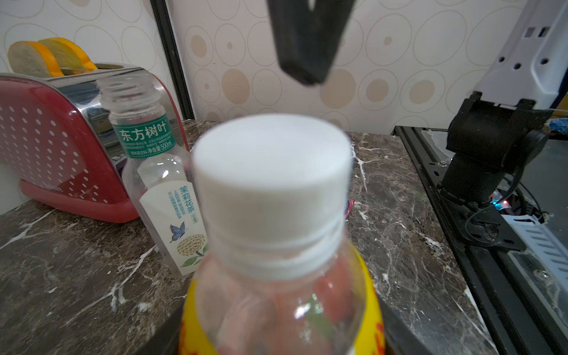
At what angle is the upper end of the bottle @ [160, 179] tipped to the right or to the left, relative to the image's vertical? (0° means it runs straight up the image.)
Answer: 20° left
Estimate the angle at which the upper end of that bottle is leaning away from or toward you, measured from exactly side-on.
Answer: 25° toward
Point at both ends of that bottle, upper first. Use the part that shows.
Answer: [122, 72] and [193, 271]
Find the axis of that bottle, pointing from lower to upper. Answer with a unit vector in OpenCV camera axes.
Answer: (-0.06, -0.89, -0.45)
